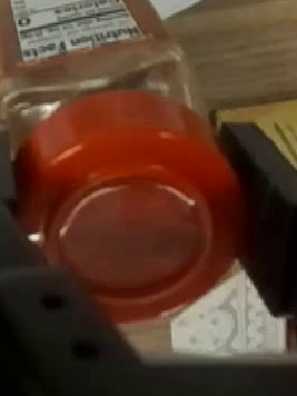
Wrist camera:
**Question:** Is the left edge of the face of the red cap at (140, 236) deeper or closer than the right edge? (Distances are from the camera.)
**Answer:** closer

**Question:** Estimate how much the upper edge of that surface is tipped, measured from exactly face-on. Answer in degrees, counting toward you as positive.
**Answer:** 33

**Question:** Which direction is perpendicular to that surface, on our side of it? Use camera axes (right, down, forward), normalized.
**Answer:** x=0.20, y=0.50, z=-0.84

